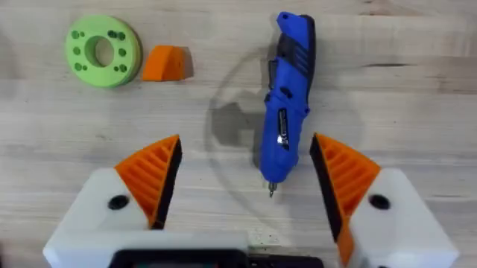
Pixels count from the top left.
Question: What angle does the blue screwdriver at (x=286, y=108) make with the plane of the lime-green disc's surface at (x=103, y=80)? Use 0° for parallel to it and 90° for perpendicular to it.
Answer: 3 degrees

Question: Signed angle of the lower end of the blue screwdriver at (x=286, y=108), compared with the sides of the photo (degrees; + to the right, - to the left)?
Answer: -10

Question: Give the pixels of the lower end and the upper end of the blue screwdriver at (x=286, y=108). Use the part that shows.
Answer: (x=270, y=197) and (x=303, y=13)

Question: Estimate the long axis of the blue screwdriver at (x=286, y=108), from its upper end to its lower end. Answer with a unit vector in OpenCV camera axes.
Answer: [-0.15, 0.97, 0.17]

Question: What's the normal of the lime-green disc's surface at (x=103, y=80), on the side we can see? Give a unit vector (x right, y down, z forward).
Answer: [-0.06, 0.21, -0.98]

